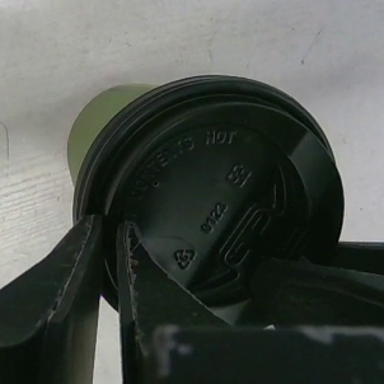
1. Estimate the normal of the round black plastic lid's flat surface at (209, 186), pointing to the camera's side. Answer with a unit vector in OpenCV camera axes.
(0.32, 0.33, -0.89)
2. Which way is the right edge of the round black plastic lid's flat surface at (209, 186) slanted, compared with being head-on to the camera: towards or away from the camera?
Away
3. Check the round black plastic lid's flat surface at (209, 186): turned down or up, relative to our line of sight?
Down
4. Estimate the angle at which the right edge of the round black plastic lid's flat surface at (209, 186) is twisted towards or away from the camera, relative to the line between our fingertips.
12° away
